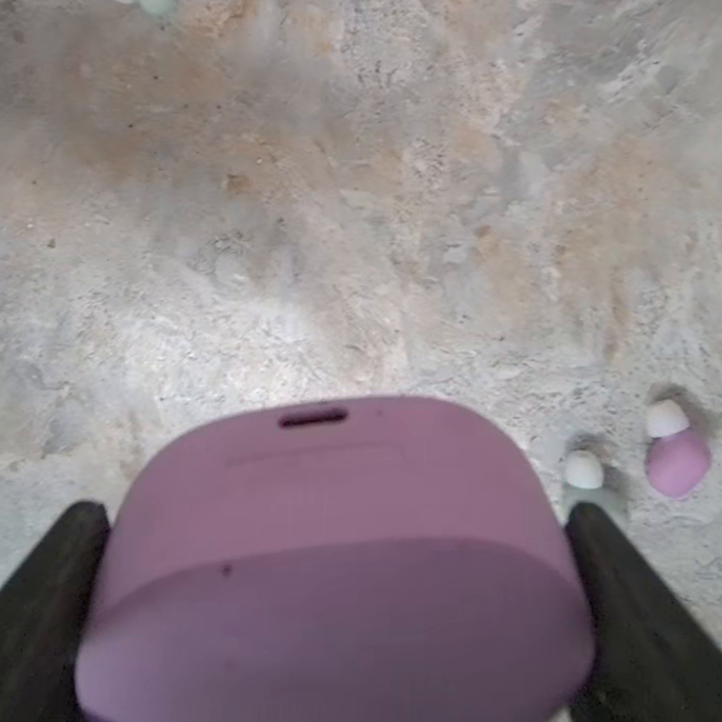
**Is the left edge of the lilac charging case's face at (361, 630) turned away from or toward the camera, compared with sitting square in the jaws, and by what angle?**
0°

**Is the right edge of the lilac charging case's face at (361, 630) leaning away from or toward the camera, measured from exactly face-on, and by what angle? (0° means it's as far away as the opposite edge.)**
away from the camera by 5°

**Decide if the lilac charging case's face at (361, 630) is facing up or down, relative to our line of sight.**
down

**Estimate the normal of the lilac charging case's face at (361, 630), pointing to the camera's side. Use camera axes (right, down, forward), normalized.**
x=0.06, y=0.55, z=-0.83

